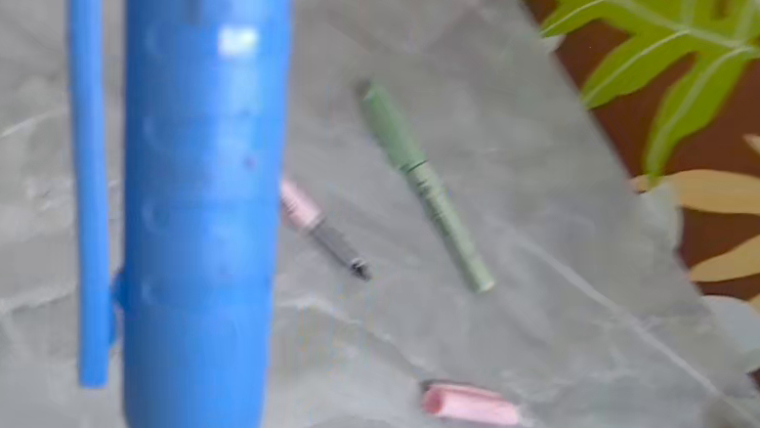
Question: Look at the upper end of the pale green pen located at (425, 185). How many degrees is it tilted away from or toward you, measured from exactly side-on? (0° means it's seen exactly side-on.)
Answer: Away by 7 degrees

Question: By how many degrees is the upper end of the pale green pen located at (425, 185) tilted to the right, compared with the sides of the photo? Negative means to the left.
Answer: -31

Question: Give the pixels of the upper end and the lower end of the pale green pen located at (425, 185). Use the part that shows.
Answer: (365, 84) and (488, 289)

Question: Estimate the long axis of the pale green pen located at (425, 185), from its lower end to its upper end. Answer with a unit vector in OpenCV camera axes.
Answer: (-0.51, -0.85, 0.12)

